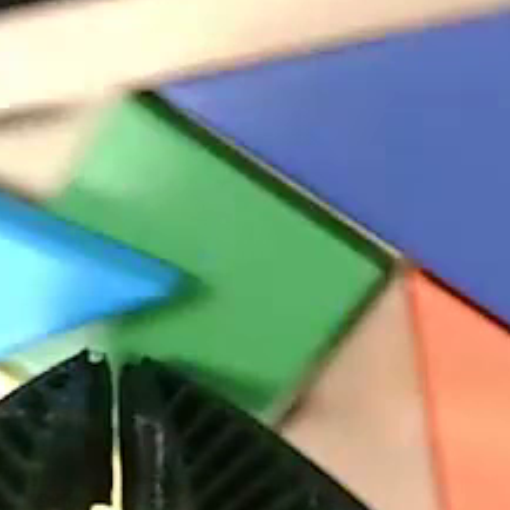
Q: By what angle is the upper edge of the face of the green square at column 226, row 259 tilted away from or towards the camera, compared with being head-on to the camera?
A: 20 degrees towards the camera.
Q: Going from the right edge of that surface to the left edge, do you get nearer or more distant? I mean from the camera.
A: More distant.
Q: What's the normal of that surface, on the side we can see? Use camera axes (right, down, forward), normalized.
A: (-0.12, 0.34, -0.93)
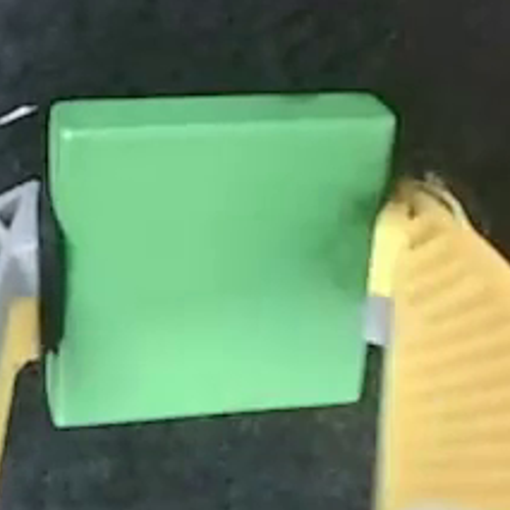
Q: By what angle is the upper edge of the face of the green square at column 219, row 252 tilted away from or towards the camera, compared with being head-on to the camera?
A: 32 degrees towards the camera.
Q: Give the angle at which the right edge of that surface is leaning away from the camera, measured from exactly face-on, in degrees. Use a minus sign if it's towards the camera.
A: 10
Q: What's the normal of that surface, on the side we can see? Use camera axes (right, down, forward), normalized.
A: (0.17, 0.53, -0.83)
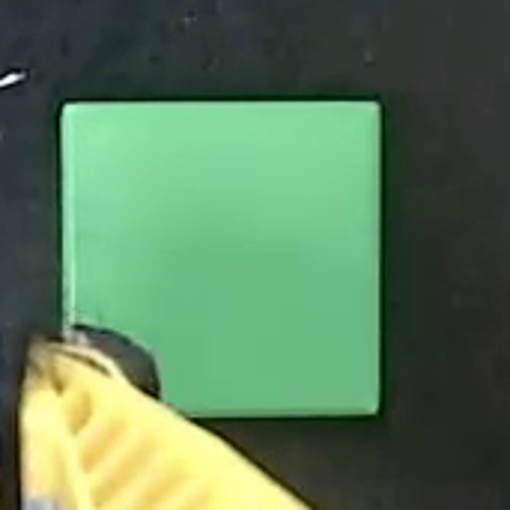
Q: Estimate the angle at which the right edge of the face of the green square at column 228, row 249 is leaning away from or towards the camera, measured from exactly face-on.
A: 6 degrees away from the camera.
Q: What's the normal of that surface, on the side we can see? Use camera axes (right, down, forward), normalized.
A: (0.13, 0.09, -0.99)
